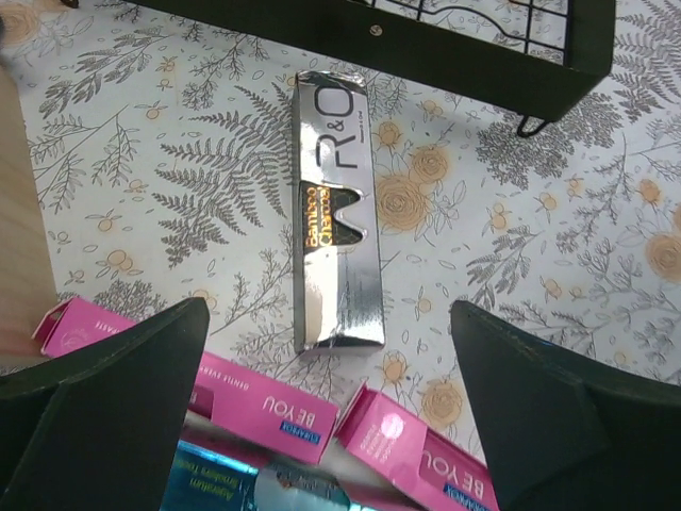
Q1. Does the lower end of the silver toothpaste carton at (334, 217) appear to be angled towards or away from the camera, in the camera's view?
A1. towards

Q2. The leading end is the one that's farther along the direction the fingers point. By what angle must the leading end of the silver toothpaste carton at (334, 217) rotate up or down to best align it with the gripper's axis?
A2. turn it down by 25°

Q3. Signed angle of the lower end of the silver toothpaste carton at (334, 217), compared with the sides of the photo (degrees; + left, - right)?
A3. -4

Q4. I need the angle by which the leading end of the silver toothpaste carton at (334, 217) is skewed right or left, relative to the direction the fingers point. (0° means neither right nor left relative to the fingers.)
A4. left by 4°

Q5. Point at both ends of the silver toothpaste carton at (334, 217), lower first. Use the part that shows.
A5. (344, 355) and (324, 70)

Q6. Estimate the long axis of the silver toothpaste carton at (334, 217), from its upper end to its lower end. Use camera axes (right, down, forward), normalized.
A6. (0.07, 0.96, -0.27)

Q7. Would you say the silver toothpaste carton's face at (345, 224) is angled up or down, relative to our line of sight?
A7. up

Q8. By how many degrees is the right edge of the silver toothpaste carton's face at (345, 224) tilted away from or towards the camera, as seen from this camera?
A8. away by 10°

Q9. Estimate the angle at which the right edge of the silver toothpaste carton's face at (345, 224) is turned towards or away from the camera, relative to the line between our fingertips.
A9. away by 8°

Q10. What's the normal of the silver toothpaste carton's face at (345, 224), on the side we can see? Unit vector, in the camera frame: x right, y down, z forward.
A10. (0.15, -0.28, -0.95)

